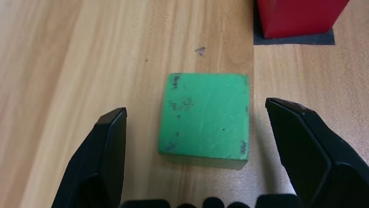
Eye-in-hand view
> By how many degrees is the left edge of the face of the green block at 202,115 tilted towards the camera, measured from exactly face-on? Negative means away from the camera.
-3
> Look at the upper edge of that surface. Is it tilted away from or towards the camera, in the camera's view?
away
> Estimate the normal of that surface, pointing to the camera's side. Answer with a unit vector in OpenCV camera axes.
x=-0.11, y=-0.36, z=-0.93
